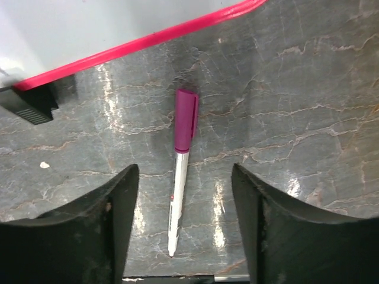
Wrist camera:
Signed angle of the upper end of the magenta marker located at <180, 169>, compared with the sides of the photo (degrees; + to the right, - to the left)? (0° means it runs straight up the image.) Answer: 6
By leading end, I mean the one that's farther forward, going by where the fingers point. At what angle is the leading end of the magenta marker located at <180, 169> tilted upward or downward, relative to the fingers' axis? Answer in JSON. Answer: {"direction": "up", "degrees": 70}
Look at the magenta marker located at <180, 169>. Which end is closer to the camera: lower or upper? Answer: Upper.
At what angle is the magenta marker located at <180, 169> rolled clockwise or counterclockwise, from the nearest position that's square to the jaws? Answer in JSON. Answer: {"direction": "CW", "degrees": 7}
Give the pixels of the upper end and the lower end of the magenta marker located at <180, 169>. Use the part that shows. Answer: <189, 89> and <170, 256>
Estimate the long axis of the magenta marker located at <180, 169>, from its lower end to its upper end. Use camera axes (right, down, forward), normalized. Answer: (0.11, -0.86, -0.50)
